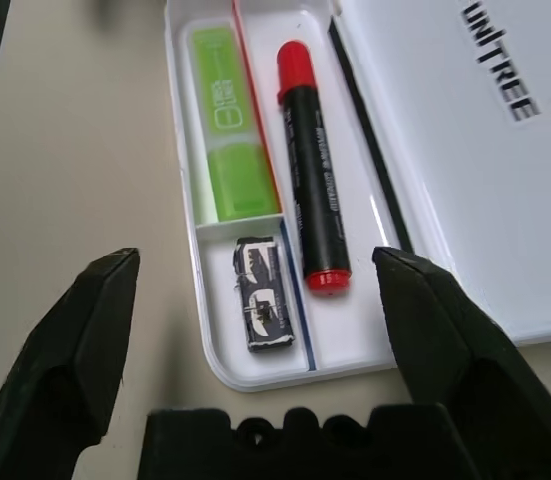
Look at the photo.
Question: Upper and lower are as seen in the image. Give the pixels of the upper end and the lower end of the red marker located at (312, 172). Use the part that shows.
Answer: (289, 41) and (332, 293)

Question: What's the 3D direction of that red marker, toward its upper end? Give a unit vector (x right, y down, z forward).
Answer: (-0.11, -0.93, 0.34)

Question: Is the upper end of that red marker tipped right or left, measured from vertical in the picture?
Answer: left

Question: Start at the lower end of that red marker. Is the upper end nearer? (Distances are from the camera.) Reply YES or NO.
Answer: NO

